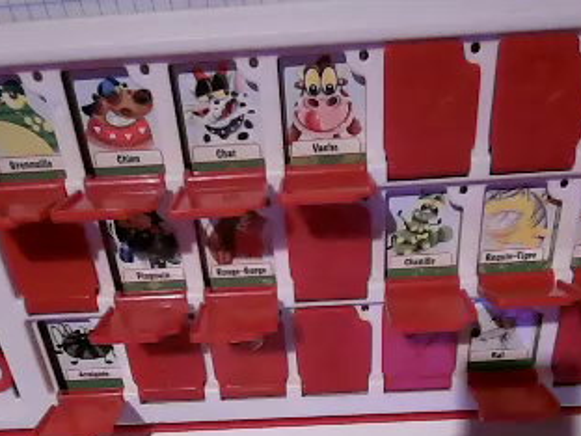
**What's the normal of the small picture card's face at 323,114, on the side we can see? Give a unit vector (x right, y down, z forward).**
[-0.08, 0.33, -0.94]

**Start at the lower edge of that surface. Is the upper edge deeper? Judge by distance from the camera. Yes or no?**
No.

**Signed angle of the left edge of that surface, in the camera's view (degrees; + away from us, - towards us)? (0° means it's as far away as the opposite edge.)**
2

